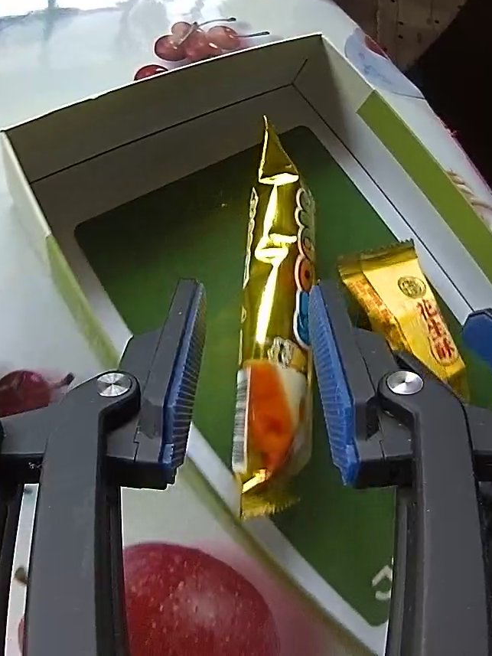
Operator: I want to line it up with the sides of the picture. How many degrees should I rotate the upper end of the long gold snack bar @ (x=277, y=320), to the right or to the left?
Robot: turn it left by 3°
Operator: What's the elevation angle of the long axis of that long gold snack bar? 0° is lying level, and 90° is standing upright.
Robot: 1°
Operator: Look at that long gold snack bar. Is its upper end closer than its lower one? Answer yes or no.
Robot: no
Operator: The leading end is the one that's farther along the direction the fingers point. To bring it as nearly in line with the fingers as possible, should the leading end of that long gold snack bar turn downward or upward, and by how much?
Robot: turn it down by 40°
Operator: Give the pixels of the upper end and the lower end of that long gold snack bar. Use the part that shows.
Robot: (x=284, y=118) and (x=265, y=518)
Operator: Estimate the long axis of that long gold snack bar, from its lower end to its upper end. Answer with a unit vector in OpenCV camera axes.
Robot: [0.07, -0.96, 0.27]
